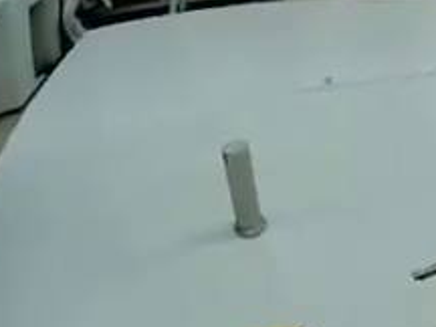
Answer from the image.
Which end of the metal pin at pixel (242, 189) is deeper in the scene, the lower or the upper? the lower end
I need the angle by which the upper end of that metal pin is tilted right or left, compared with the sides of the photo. 11 degrees left
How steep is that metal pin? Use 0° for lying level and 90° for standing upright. 89 degrees
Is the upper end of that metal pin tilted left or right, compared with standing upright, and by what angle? 0 degrees
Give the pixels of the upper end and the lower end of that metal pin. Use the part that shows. (234, 141) and (253, 237)
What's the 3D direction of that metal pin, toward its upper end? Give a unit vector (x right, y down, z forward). x=-0.18, y=-0.86, z=-0.47
